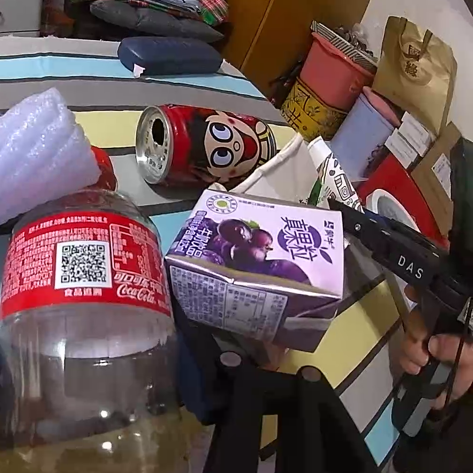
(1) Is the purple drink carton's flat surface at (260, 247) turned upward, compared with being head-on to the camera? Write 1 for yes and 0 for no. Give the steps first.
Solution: Normal (right, down, forward): x=0.07, y=-0.68, z=-0.73
Result: 1
